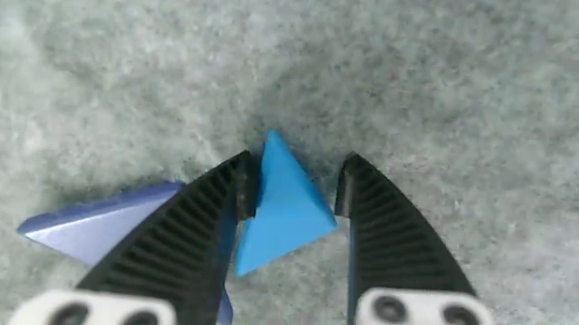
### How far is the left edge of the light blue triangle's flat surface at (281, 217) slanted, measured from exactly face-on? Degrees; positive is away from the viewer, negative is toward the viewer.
7

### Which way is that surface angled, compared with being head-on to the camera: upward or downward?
down

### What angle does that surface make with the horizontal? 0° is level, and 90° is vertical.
4 deg

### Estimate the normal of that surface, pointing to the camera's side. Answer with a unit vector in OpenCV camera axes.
(-0.07, 0.53, -0.84)

